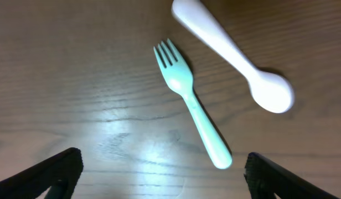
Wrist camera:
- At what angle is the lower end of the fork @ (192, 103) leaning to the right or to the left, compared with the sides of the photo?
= 28 deg to the right
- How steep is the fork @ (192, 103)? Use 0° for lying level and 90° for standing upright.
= 5 deg
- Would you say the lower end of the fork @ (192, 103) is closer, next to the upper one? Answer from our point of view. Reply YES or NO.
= NO
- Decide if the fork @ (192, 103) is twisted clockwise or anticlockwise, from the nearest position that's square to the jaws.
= Anticlockwise
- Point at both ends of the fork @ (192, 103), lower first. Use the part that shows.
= (226, 168) and (159, 42)
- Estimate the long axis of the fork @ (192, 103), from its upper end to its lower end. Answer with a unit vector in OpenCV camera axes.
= x=0.47, y=0.81, z=0.35
